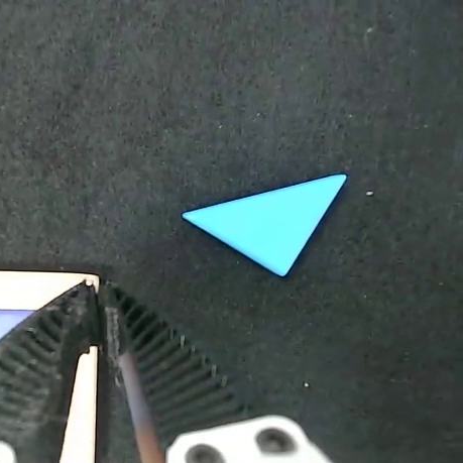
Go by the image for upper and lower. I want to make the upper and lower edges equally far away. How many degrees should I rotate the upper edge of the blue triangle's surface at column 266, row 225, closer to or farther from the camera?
turn it farther from the camera by 1°
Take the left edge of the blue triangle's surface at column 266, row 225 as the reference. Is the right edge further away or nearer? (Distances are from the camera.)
further away
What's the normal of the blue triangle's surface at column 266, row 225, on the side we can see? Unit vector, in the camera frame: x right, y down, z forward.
x=0.13, y=0.03, z=-0.99
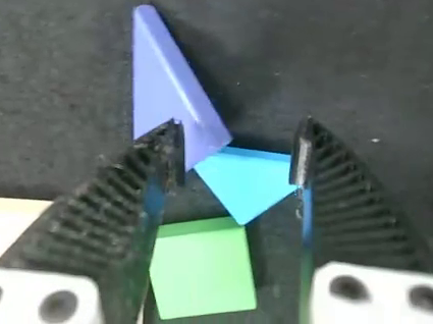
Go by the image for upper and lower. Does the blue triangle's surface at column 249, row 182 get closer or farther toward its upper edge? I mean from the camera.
closer
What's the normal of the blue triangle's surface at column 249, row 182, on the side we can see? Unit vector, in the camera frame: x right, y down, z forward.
x=-0.05, y=0.46, z=-0.89
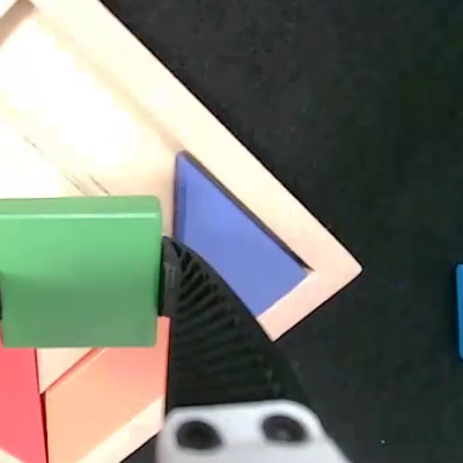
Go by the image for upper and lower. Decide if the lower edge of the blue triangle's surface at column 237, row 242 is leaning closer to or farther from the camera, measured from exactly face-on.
farther
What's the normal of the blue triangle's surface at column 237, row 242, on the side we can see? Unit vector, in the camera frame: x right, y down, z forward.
x=0.26, y=0.43, z=-0.86
